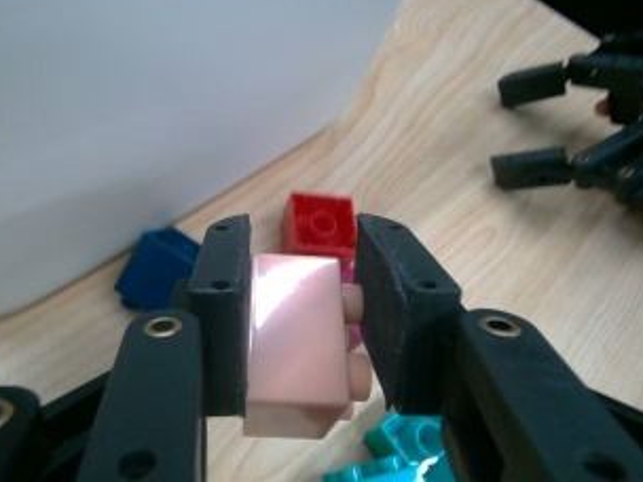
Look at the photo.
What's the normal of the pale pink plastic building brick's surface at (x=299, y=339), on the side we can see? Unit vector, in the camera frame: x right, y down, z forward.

[0.15, -0.59, -0.79]

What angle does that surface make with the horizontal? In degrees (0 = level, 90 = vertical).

10 degrees.

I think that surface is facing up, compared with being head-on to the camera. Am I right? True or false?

True.

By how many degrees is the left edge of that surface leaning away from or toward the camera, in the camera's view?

7 degrees toward the camera.

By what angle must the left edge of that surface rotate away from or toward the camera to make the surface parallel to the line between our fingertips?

Turn it 2 degrees away from the camera.

